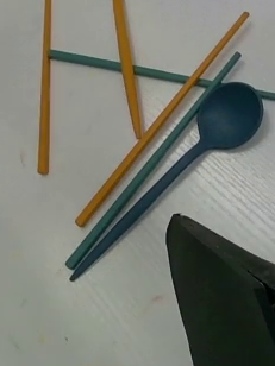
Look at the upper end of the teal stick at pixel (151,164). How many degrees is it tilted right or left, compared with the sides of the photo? Right by 39 degrees.
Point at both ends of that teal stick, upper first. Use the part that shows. (239,53) and (69,267)
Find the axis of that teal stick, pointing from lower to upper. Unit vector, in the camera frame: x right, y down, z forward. [0.62, -0.79, -0.01]
